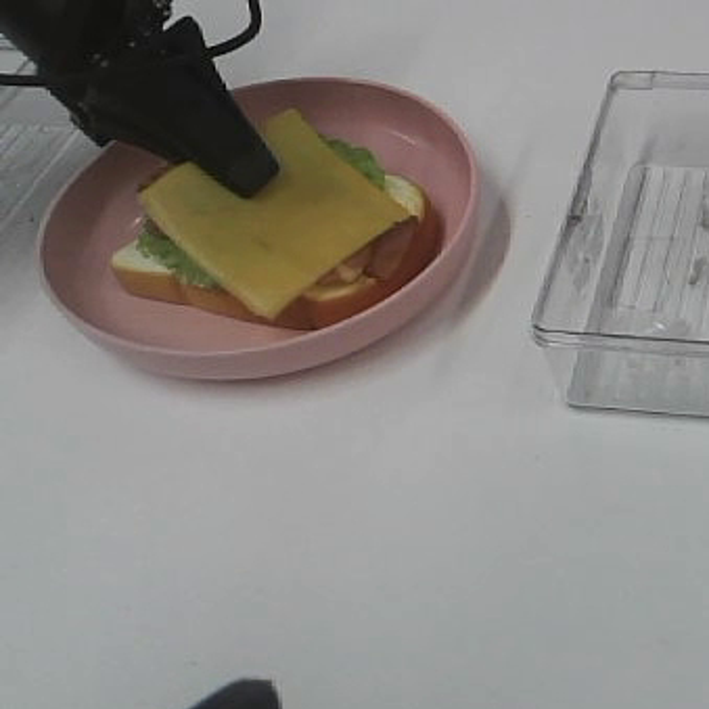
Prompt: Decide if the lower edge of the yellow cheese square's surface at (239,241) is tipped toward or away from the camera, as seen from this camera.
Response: Toward the camera.

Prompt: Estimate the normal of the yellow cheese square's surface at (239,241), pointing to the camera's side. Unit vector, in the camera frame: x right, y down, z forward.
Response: [0.03, -0.62, -0.79]

